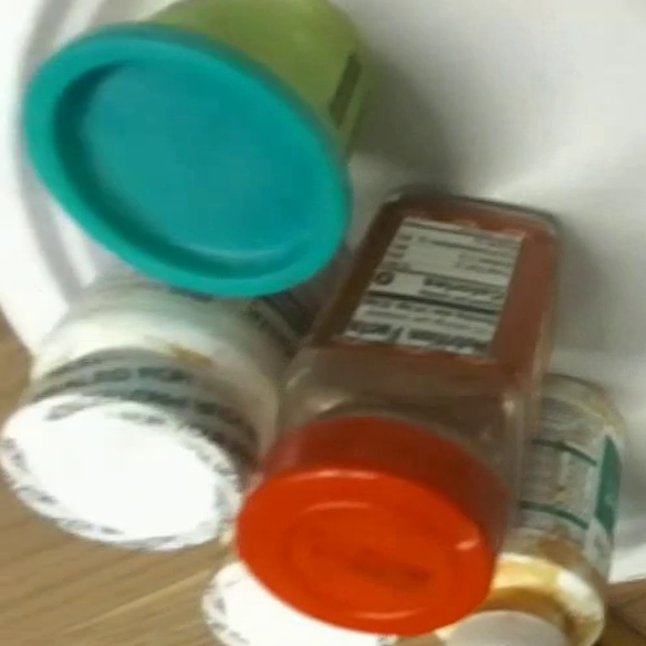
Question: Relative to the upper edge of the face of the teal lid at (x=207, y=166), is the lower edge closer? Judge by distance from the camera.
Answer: Nope.

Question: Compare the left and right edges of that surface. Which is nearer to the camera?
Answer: Right.

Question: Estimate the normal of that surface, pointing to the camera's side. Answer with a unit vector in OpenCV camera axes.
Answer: x=-0.32, y=0.58, z=-0.75

